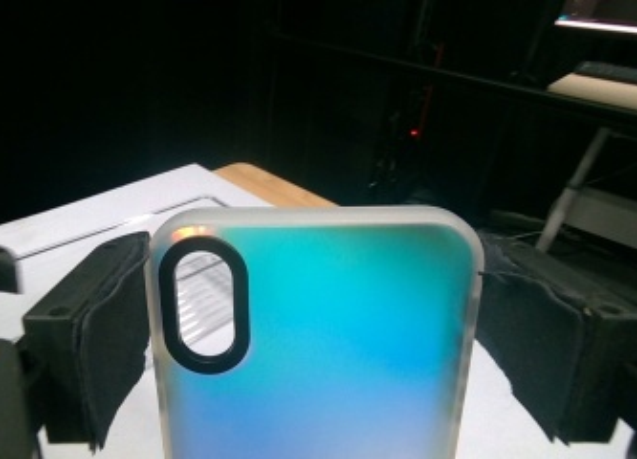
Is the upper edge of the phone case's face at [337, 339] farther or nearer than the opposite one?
Nearer

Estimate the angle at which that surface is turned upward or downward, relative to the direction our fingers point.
3° up

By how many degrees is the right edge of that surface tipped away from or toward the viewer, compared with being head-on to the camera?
9° away

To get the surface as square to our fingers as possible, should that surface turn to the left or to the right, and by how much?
0°

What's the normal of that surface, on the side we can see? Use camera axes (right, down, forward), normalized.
[0.11, 0.26, -0.96]

